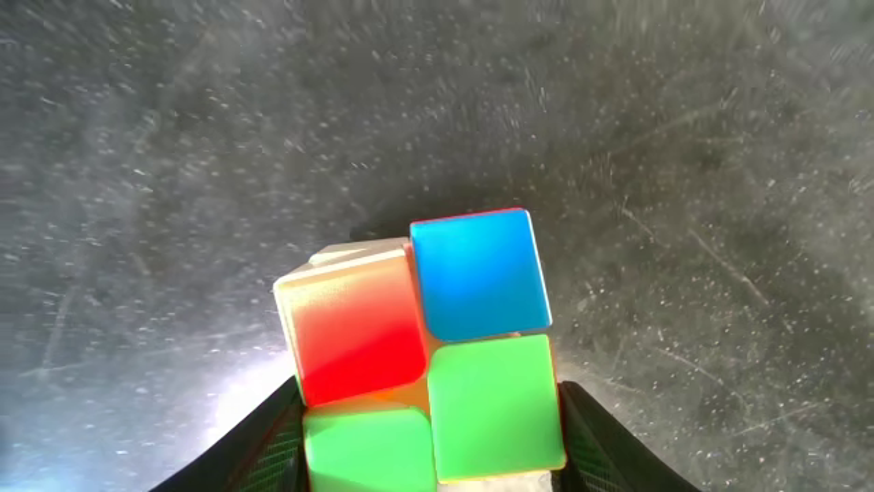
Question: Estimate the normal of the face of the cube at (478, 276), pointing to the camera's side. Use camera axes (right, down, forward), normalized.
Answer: (0.04, -0.13, -0.99)

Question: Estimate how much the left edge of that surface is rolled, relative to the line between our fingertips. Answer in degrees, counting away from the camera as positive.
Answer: -2

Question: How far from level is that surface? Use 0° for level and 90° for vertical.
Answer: 4 degrees.

